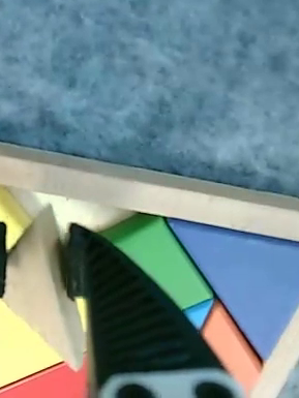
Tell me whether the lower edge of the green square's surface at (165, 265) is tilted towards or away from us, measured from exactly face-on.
Away.
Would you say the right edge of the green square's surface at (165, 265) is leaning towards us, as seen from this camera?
No.
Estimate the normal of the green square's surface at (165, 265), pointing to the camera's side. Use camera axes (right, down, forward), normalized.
x=0.13, y=0.52, z=-0.84
